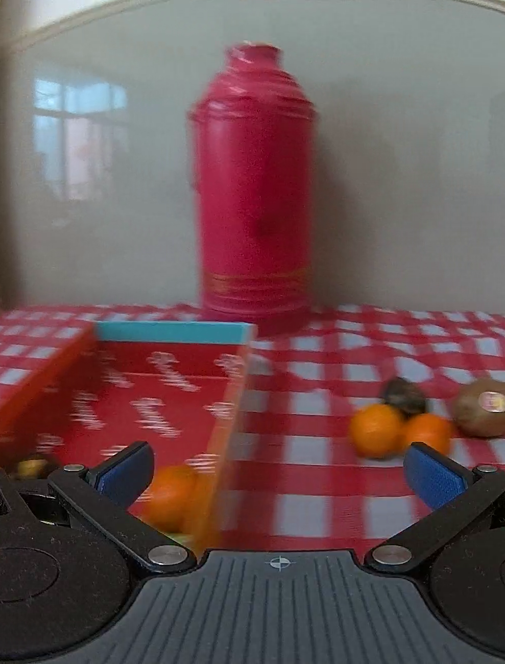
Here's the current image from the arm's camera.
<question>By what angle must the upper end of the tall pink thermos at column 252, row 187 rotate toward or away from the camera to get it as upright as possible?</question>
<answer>Turn it 1 deg toward the camera.</answer>
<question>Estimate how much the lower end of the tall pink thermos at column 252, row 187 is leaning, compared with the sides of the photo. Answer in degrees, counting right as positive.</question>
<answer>1</answer>
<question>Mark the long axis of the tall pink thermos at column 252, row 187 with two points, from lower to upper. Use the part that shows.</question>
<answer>column 257, row 335 and column 250, row 43</answer>
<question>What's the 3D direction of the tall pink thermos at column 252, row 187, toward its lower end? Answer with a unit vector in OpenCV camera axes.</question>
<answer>(0.04, 0.92, 0.39)</answer>
